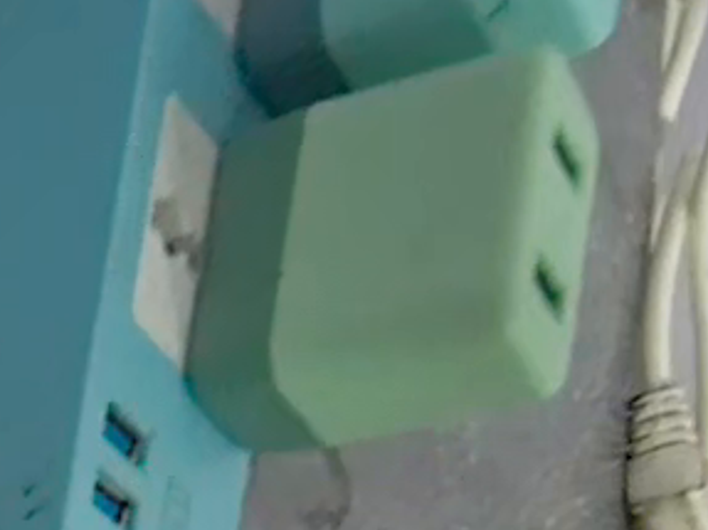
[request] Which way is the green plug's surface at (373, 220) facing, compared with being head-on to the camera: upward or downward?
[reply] Up.
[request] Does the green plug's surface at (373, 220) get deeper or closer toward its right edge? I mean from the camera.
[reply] Closer.
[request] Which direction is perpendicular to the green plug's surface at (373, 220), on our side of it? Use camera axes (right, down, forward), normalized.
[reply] (-0.38, -0.49, -0.78)
